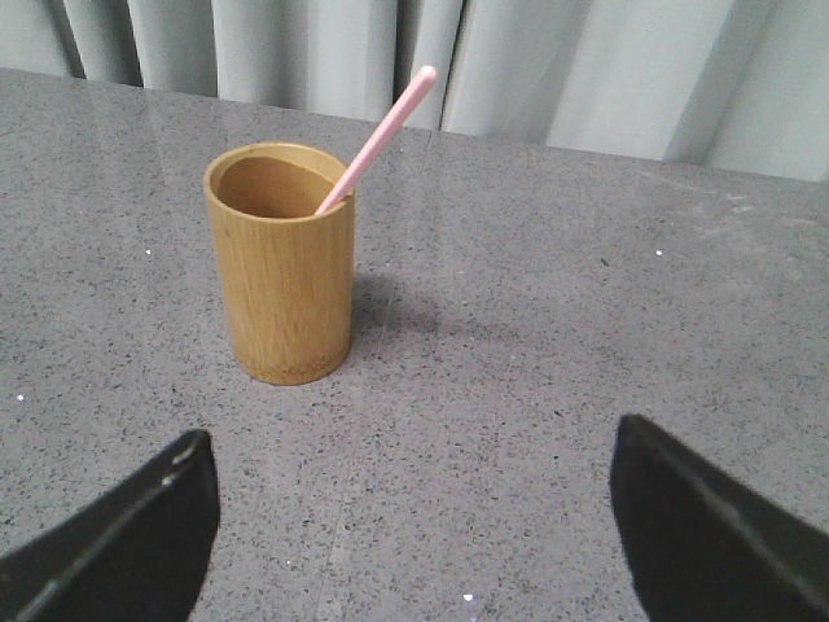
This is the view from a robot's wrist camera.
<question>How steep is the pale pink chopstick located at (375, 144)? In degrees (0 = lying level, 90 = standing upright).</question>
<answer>60 degrees</answer>
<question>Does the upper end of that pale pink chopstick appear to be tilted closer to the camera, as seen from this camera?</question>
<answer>yes</answer>
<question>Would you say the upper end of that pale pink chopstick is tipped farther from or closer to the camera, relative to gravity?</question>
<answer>closer</answer>
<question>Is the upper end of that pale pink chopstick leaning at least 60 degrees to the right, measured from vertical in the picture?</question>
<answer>no</answer>
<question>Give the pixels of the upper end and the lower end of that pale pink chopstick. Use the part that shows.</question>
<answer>(433, 68) and (319, 216)</answer>
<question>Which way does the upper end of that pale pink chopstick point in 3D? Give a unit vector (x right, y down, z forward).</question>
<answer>x=0.53, y=-0.44, z=-0.72</answer>
